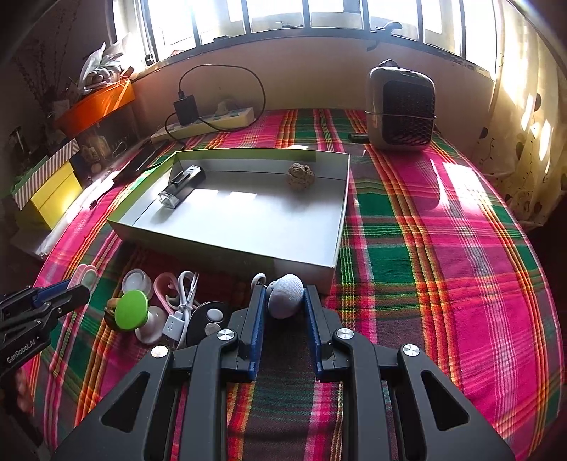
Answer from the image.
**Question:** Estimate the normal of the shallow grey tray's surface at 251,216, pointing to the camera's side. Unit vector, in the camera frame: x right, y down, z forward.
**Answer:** [-0.10, -0.67, -0.74]

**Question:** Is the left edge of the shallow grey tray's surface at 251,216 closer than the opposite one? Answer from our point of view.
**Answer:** no

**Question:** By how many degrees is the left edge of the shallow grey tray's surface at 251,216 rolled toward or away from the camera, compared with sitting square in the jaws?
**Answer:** away by 6 degrees

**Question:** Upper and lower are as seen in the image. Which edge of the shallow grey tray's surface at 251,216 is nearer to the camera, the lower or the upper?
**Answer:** lower

